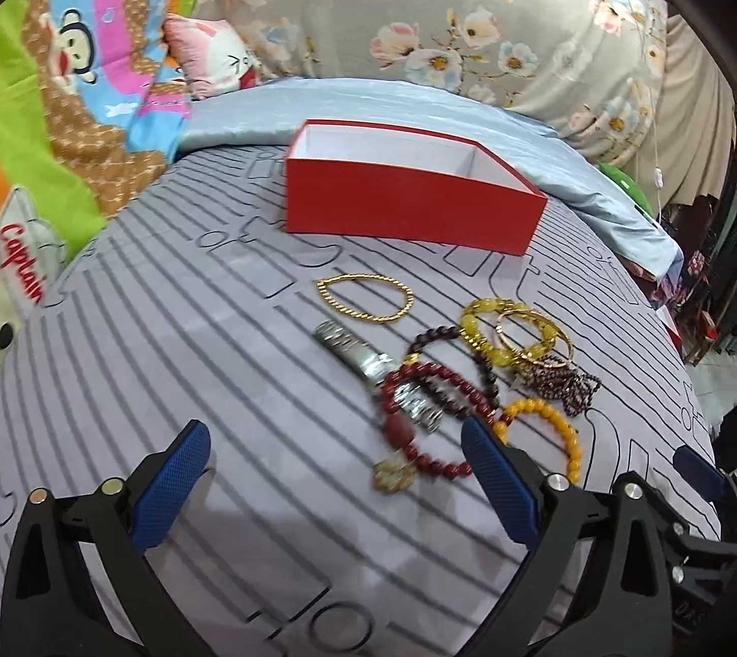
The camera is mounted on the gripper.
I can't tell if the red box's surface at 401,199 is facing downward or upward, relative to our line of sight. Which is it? Downward.
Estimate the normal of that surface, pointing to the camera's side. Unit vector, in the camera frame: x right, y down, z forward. x=0.05, y=0.77, z=-0.64
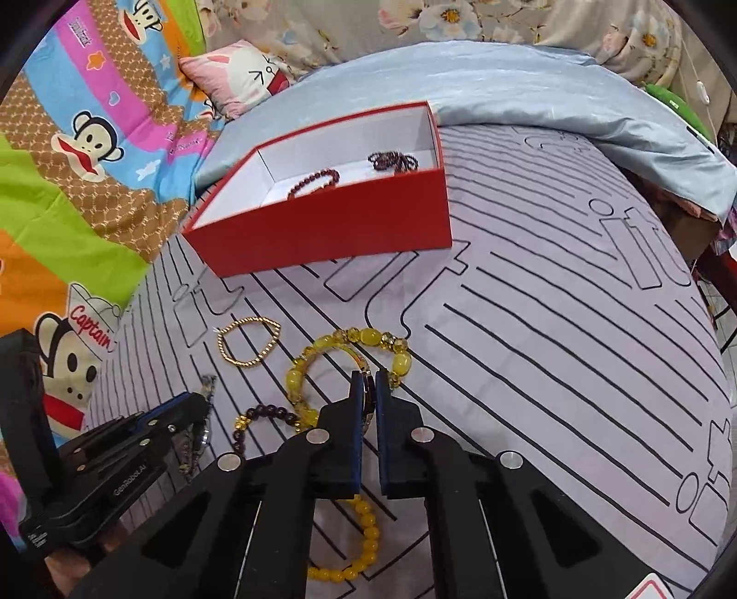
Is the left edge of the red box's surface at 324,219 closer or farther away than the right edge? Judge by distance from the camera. Farther away.
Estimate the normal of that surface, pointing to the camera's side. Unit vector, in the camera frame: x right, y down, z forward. x=-0.10, y=0.83, z=-0.56
